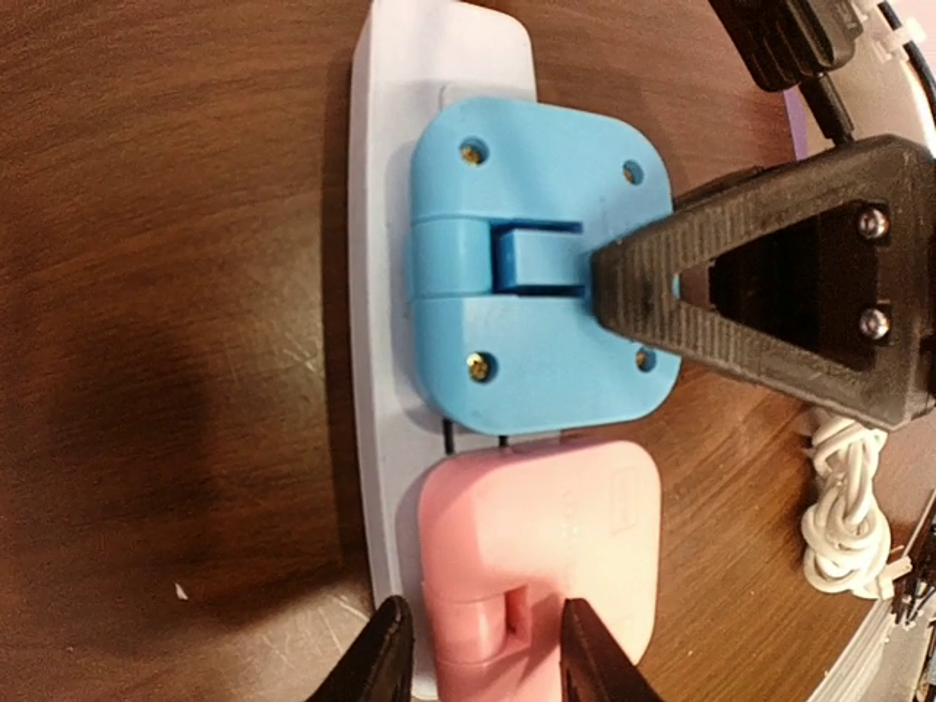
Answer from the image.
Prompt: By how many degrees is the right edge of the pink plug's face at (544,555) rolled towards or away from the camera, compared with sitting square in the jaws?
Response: Away by 26 deg.

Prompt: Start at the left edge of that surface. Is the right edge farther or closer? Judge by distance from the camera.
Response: Farther.

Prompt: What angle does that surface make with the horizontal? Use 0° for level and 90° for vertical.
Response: 2 deg.

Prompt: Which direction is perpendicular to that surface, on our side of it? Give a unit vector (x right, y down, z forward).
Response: x=0.40, y=-0.06, z=-0.91

